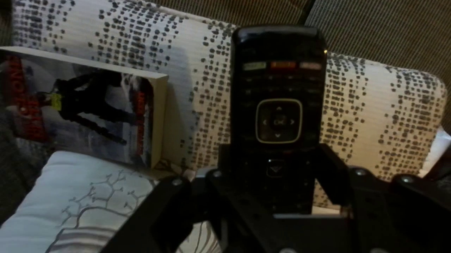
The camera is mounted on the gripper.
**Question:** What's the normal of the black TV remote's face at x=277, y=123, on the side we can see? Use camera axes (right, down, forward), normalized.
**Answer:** (0.05, 0.25, -0.97)

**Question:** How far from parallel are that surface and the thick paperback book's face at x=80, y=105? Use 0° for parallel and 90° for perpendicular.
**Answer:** 14 degrees

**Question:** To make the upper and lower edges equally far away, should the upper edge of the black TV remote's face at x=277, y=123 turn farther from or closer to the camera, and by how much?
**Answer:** turn it 14 degrees farther from the camera

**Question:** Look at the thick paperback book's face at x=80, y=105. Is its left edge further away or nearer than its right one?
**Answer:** further away

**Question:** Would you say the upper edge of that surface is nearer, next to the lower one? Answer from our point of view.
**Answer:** yes

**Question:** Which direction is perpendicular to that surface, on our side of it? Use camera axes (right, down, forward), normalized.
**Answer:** (-0.14, 0.38, -0.91)

